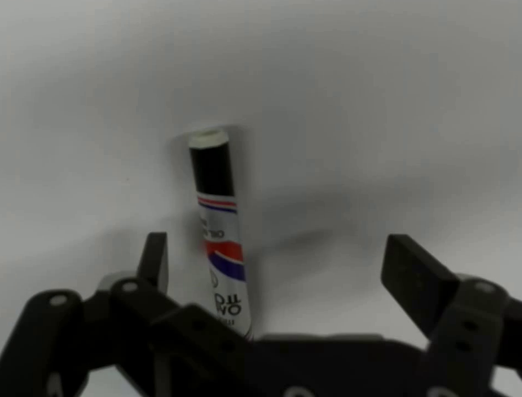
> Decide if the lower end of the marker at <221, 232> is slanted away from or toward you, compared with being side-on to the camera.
Away from me.
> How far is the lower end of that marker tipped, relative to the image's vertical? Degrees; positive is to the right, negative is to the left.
8
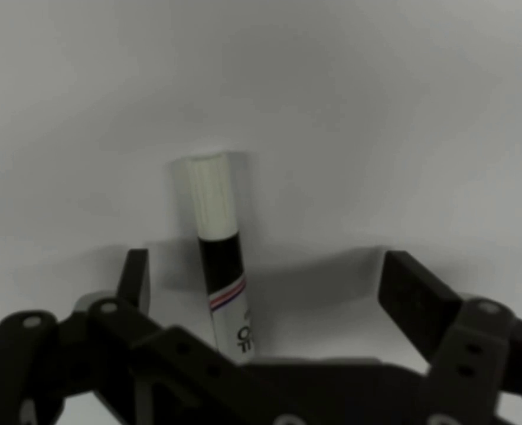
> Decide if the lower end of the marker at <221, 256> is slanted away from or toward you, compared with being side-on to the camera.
Away from me.
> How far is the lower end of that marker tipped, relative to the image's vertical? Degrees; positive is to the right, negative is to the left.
9
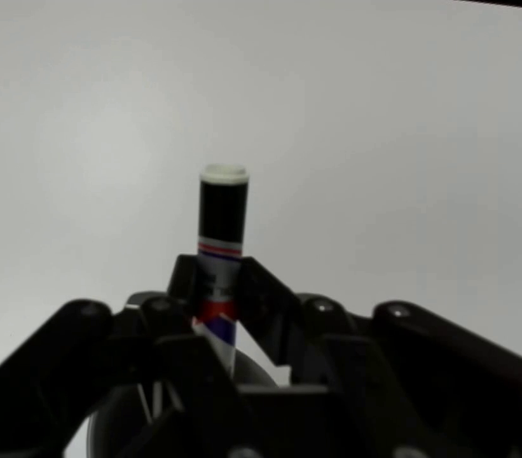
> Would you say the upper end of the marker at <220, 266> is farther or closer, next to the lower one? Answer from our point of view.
Closer.
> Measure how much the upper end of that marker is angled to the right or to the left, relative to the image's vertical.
To the right by 4°.
